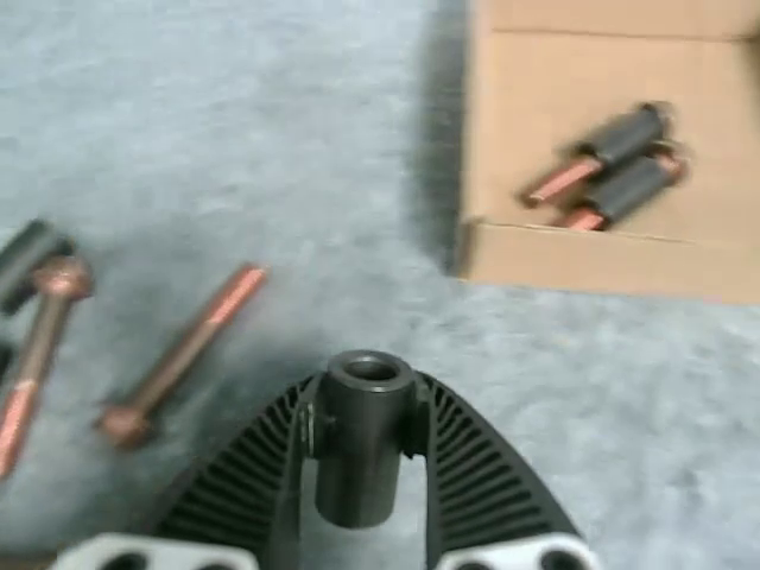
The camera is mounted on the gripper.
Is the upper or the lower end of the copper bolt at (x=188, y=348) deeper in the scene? upper
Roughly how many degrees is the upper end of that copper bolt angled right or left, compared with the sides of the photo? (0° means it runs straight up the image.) right by 39°
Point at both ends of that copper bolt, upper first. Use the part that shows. (x=256, y=265) and (x=111, y=442)
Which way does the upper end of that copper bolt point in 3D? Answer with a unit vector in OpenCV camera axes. x=0.47, y=-0.73, z=0.49
